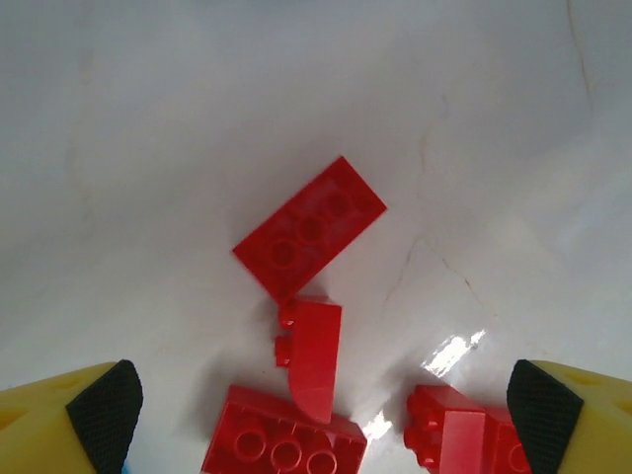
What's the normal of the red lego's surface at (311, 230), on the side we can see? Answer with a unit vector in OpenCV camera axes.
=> x=0.14, y=-0.05, z=-0.99
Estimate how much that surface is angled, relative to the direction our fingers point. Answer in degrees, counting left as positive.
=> -10
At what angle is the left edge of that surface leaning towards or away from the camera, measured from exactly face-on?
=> Towards by 7 deg.
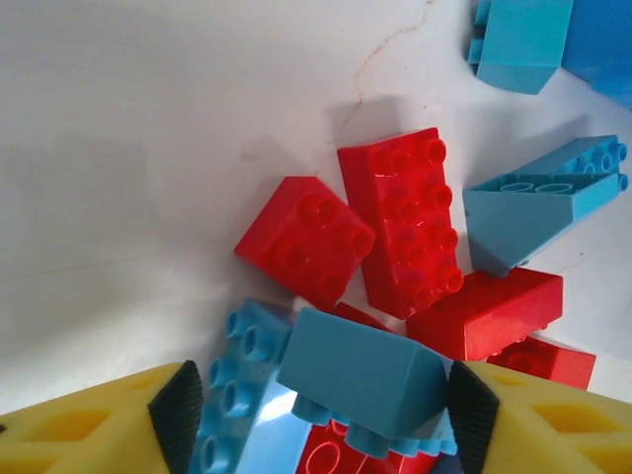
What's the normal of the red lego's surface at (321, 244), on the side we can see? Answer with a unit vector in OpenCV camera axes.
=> x=0.52, y=0.13, z=-0.85
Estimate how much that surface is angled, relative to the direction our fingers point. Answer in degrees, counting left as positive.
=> -33
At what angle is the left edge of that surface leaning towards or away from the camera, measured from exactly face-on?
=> Towards by 32 deg.
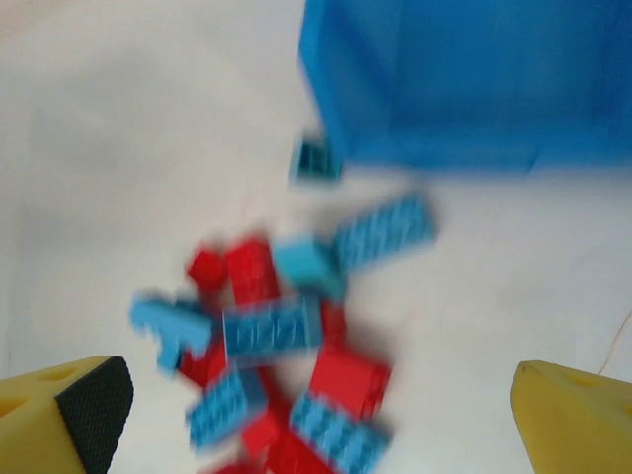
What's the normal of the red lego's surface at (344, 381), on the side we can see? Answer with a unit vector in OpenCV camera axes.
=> x=-0.44, y=-0.14, z=-0.89
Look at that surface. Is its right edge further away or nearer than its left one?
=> Nearer.
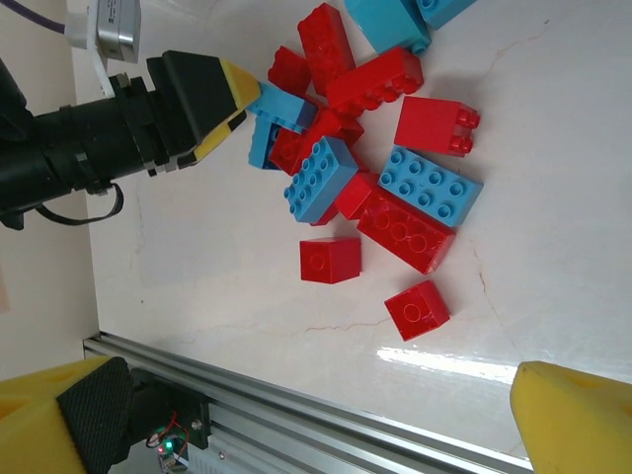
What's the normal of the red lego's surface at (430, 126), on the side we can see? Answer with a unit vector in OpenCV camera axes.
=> x=-0.63, y=0.10, z=-0.77
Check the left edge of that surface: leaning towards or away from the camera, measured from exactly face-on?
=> Away.
